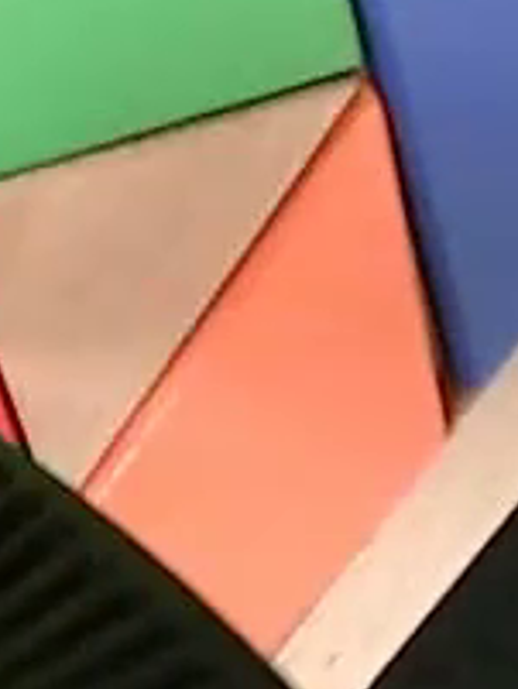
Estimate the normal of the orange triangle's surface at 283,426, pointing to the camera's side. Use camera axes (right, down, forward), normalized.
(0.19, 0.52, -0.83)
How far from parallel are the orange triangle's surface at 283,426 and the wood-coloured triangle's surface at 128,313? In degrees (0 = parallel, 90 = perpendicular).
2°
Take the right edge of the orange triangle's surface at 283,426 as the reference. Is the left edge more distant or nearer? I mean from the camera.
nearer
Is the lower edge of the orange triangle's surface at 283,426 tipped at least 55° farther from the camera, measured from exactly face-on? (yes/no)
no
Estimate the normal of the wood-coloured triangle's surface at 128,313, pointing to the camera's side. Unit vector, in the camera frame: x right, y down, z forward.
(0.17, 0.50, -0.85)
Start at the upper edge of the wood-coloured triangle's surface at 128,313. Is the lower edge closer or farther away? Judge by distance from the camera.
farther away
